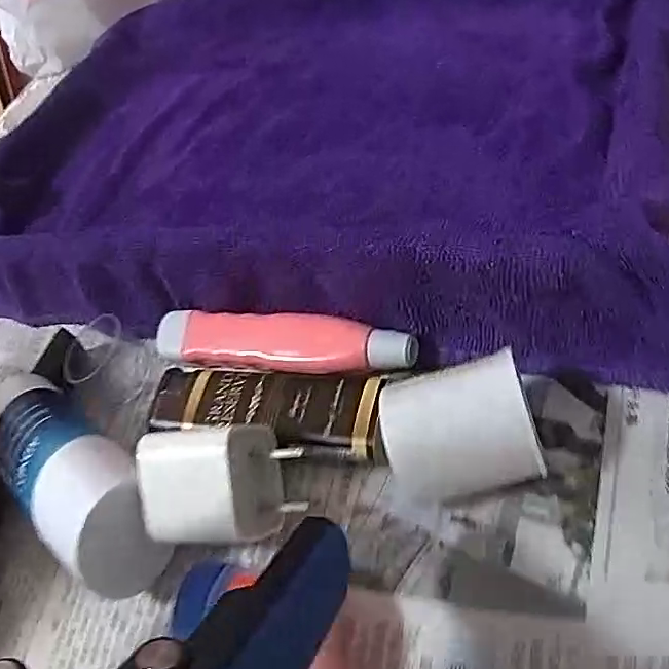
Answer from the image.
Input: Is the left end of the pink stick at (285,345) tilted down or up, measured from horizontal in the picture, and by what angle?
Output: 4 degrees up
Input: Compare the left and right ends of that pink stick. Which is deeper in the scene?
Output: the left end
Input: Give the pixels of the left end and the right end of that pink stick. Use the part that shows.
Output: (155,335) and (416,354)
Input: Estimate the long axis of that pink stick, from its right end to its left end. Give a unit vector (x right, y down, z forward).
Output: x=-0.88, y=-0.06, z=0.47
